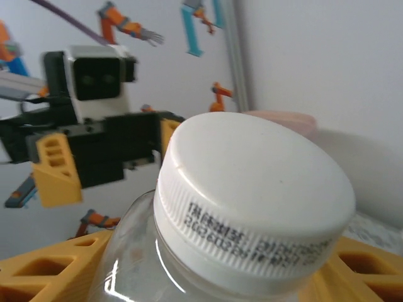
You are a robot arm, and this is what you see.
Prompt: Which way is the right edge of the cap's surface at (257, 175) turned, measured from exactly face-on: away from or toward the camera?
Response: Away.

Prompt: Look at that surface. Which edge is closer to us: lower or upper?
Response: Lower.

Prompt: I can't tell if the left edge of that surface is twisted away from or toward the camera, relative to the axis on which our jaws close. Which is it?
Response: Toward.

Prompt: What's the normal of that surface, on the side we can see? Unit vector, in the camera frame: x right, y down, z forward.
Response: (0.17, -0.77, -0.62)

